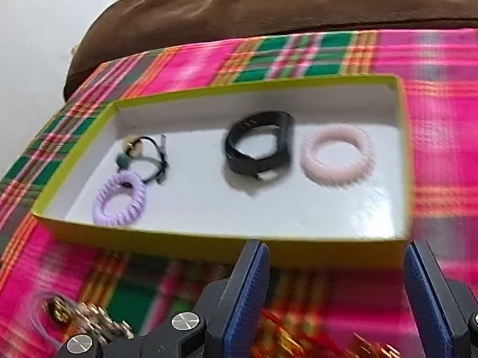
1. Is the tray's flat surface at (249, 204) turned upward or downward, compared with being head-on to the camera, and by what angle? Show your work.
Normal (right, down, forward): [-0.31, -0.67, -0.67]
Result: Up by 41°
